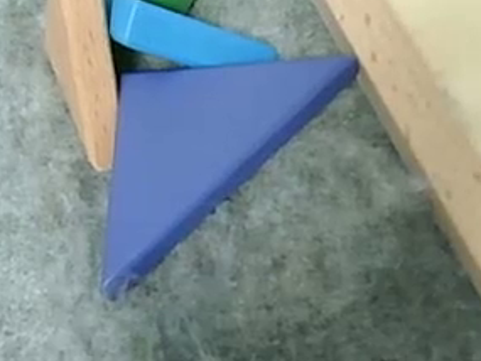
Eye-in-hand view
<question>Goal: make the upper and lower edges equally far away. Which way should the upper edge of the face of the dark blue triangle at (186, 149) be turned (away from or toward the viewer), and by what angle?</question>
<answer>turn it 26° toward the viewer</answer>
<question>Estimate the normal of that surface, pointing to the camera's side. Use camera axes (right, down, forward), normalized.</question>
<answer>(-0.05, -0.40, -0.91)</answer>
